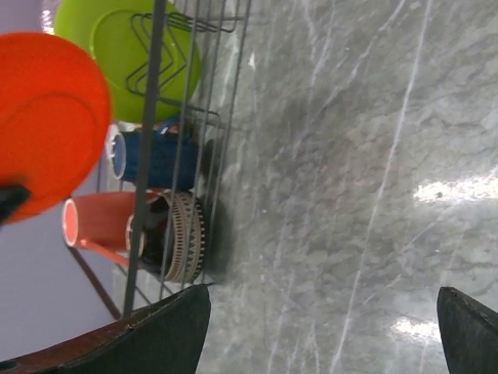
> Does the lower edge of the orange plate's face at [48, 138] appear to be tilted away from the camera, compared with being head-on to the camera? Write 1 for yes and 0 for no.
1
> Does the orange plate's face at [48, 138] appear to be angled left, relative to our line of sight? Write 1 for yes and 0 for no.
0
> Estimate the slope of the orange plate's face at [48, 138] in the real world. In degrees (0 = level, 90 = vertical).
68°
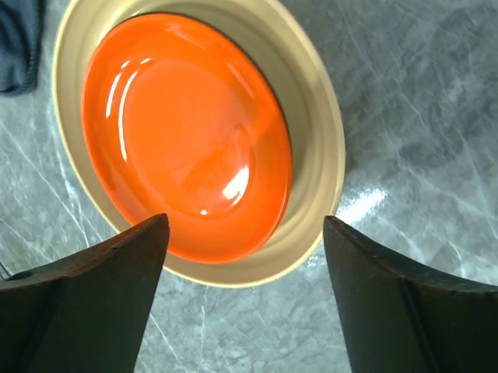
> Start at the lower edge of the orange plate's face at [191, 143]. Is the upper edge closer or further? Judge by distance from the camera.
closer
